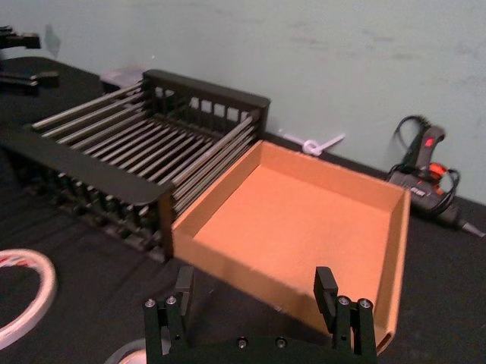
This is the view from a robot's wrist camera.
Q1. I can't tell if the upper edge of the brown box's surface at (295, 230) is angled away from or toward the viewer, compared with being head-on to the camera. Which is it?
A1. Away.

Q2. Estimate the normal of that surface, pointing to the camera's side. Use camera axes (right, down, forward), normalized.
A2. x=0.07, y=-0.80, z=-0.60

